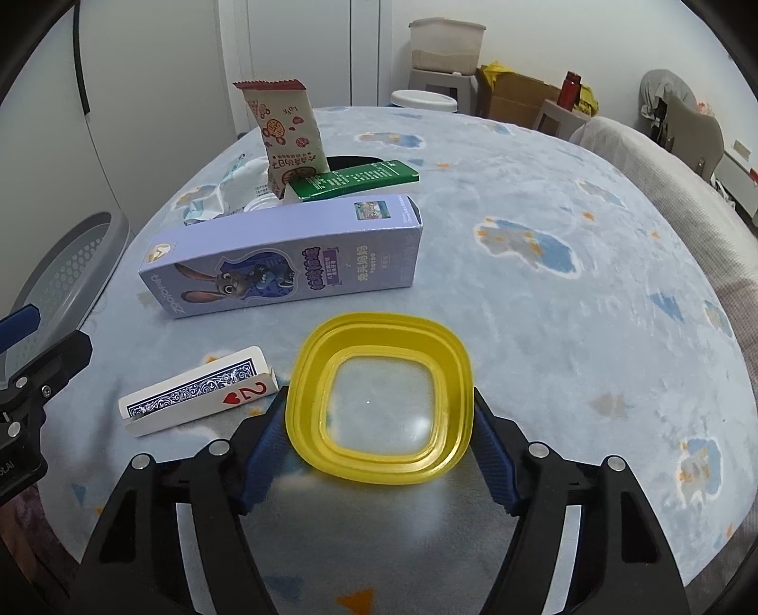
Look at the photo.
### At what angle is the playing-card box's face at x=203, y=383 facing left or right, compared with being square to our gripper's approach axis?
Right by 13 degrees.

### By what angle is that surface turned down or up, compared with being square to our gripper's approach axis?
Up by 34 degrees.

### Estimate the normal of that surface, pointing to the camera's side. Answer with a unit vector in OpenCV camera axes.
(0.20, -0.34, -0.92)

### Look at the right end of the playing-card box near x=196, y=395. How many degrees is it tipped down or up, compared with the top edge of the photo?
Up by 20 degrees.

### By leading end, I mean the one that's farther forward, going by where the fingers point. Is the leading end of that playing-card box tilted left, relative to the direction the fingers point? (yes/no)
No.

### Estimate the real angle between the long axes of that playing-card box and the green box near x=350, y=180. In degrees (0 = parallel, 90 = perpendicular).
3 degrees.

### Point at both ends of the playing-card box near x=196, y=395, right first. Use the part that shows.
x=272, y=367 and x=121, y=421

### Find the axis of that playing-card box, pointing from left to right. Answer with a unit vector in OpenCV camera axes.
(0.90, -0.32, 0.30)

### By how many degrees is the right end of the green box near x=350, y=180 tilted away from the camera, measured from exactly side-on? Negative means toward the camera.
23

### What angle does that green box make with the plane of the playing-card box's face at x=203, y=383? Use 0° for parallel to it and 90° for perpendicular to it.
1 degree.

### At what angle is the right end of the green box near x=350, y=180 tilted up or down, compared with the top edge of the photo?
Up by 12 degrees.

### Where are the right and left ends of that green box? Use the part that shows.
x=418, y=168 and x=283, y=197

